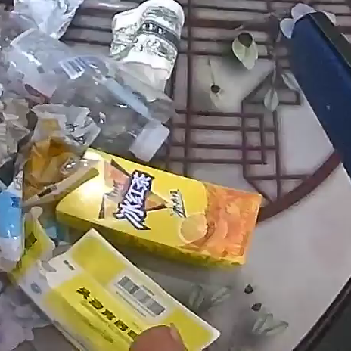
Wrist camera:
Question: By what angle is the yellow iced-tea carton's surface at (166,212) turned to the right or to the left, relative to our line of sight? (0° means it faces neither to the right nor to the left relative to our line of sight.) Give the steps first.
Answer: Normal (right, down, forward): [0.18, -0.30, -0.94]
Result: 10° to the right

